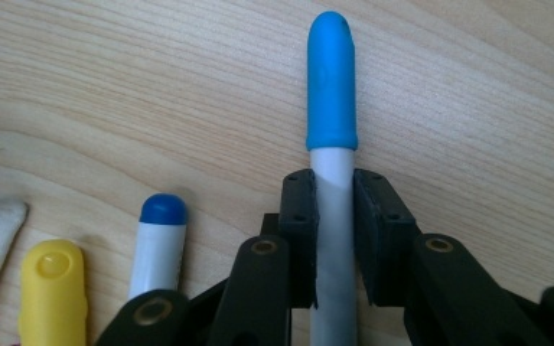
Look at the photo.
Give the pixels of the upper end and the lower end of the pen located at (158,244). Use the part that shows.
(166,193) and (150,299)
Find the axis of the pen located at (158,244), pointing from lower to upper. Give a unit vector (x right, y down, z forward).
x=0.13, y=-0.99, z=0.05
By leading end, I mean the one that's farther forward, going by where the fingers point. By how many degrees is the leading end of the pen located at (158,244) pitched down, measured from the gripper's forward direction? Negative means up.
-68
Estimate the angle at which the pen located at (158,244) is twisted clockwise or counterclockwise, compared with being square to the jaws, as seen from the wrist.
clockwise by 8°
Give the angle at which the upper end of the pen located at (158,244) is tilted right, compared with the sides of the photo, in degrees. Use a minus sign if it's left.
9
